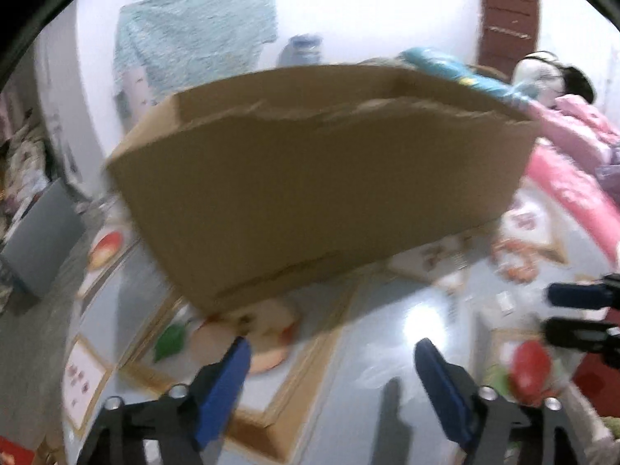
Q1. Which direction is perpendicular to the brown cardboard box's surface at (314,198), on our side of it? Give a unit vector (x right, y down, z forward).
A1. [0.35, 0.64, -0.69]

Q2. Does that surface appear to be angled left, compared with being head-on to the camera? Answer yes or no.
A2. No

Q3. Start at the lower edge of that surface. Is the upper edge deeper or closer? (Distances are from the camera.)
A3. Closer

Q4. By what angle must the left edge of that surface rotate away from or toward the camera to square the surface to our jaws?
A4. Turn it away from the camera by 23°

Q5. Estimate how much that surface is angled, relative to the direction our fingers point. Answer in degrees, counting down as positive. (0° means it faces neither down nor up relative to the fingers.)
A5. 39

